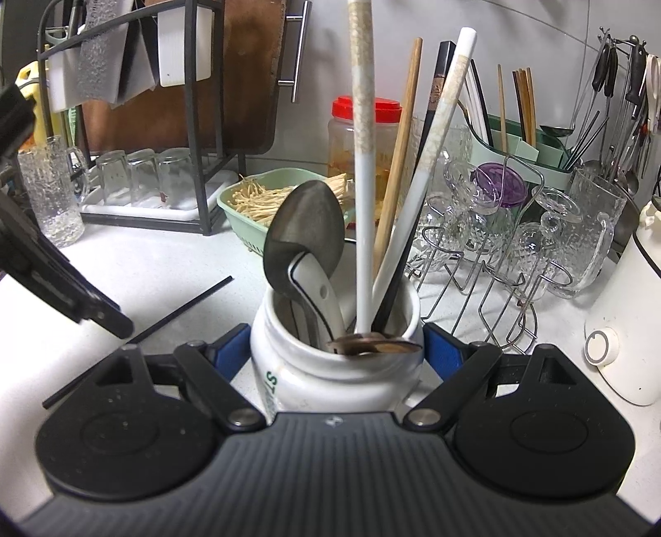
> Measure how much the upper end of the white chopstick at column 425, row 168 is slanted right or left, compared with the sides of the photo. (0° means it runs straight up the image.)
right by 19°
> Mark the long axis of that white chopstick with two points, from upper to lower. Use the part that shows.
column 468, row 27 and column 371, row 309
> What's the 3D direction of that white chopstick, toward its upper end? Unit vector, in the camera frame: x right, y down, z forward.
x=0.31, y=-0.90, z=-0.30
